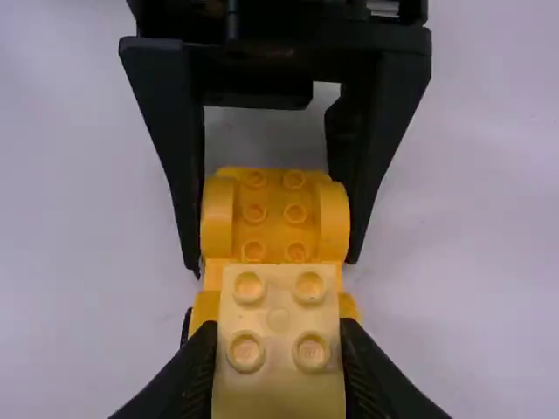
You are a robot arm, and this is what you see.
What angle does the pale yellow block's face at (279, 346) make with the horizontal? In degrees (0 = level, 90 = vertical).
3°
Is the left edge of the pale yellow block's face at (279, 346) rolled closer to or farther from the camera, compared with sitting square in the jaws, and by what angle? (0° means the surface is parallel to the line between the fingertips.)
closer to the camera by 3°
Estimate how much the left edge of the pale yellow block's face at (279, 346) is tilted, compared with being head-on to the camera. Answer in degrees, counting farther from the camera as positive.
-2
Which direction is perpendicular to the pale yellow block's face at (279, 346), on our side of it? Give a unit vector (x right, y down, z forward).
[0.04, -0.43, -0.90]
